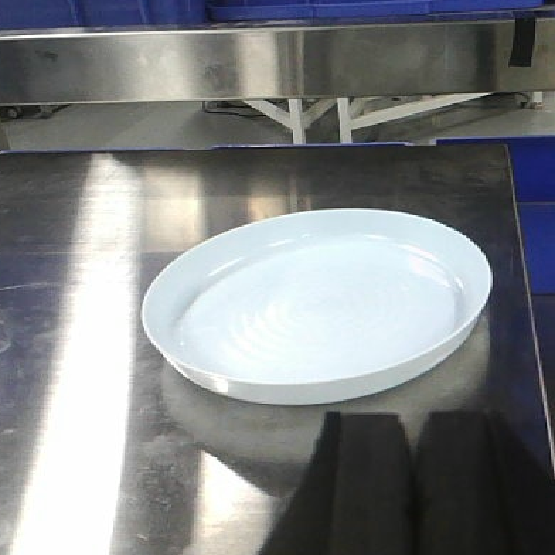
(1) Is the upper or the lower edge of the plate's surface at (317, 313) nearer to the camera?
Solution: the lower edge
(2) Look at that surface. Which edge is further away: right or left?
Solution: the left edge
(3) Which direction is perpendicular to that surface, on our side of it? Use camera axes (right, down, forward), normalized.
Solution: [-0.14, -0.85, -0.50]
